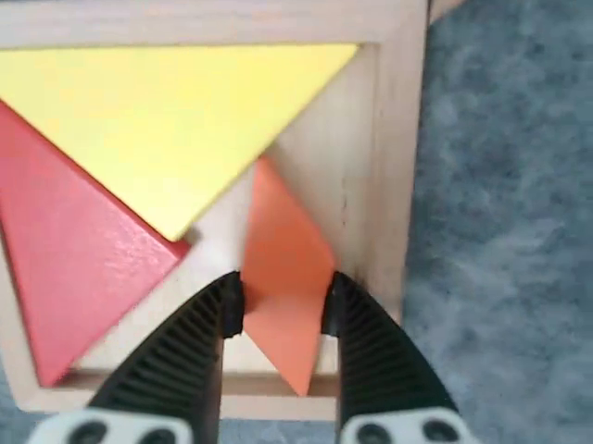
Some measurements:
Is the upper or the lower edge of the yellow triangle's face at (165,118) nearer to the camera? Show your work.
Normal (right, down, forward): x=-0.04, y=0.38, z=-0.92
Result: upper
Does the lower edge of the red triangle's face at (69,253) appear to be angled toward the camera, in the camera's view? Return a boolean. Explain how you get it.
Normal (right, down, forward): x=-0.05, y=0.37, z=-0.93
Result: false
